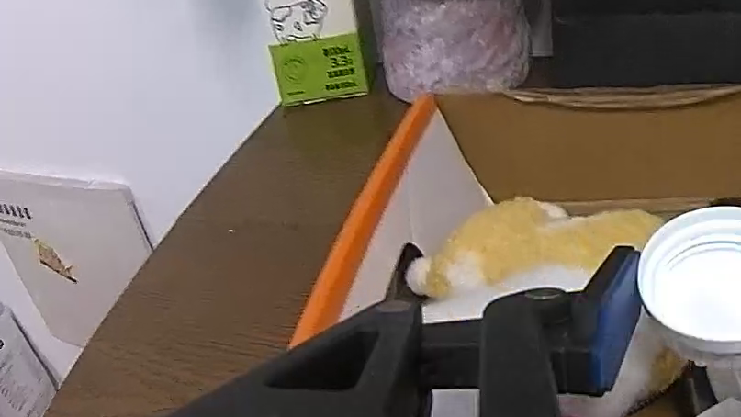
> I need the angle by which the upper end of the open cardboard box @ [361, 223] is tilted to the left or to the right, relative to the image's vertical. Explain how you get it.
Ends: upper [428, 95]; lower [303, 354]
Result: right by 26 degrees
